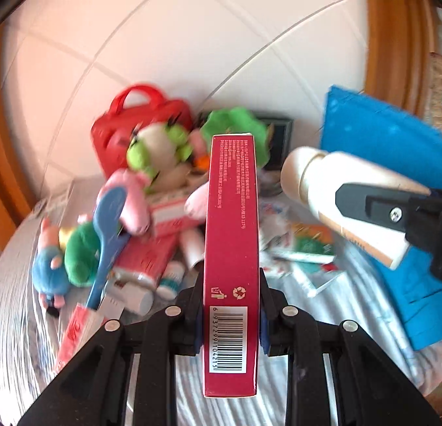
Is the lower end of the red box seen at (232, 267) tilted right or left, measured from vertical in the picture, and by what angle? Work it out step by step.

Ends: lower (231, 397); upper (232, 134)
Result: 0°

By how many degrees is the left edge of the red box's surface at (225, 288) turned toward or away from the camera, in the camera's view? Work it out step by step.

Normal (right, down, forward): x=-0.07, y=-0.37, z=-0.93
Result: Away by 3°

